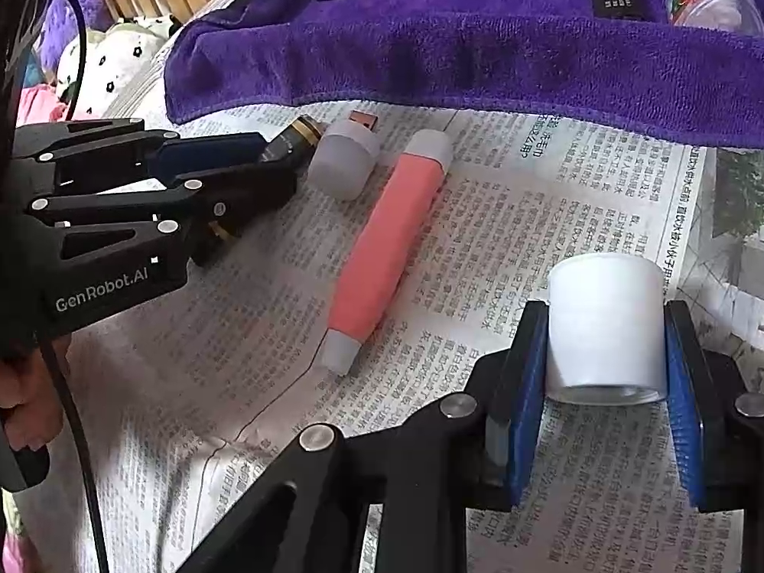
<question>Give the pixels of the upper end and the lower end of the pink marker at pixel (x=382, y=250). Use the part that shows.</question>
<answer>(x=442, y=131) and (x=333, y=372)</answer>
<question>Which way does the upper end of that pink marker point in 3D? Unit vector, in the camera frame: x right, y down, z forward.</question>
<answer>(0.40, -0.88, 0.24)</answer>
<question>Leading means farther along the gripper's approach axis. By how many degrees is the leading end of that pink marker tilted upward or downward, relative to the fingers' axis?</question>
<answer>41° up</answer>
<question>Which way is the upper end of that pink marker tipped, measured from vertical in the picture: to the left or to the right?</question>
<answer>right</answer>
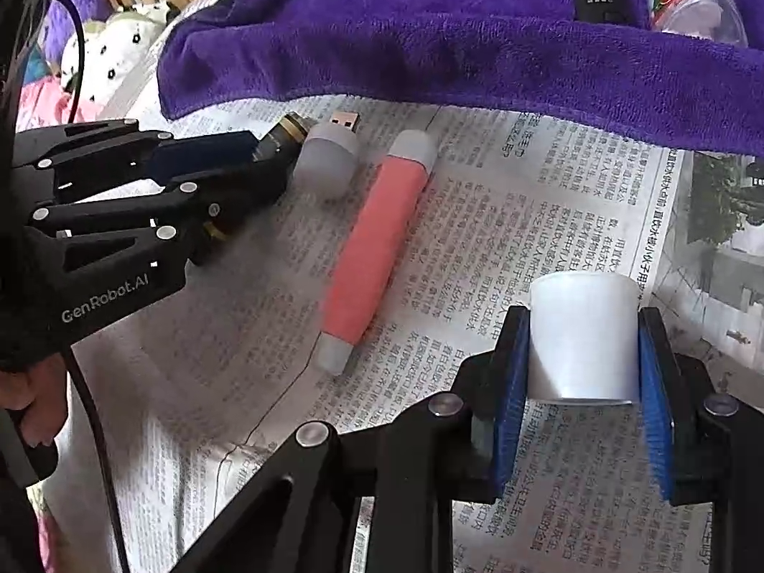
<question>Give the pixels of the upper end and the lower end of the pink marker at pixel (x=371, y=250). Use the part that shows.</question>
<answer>(x=423, y=131) and (x=329, y=373)</answer>
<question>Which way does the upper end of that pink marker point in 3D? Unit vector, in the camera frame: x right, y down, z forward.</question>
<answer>(0.35, -0.92, 0.17)</answer>
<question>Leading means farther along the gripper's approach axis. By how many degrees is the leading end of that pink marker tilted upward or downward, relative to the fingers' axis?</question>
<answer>47° up</answer>
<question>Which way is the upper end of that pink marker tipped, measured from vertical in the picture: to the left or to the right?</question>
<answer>right</answer>
